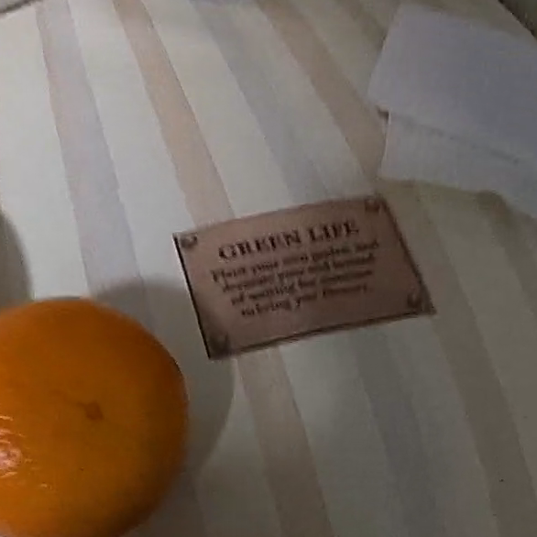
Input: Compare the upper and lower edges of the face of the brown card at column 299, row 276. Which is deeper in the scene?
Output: Upper
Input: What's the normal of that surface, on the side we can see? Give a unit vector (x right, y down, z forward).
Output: x=-0.01, y=-0.50, z=-0.87
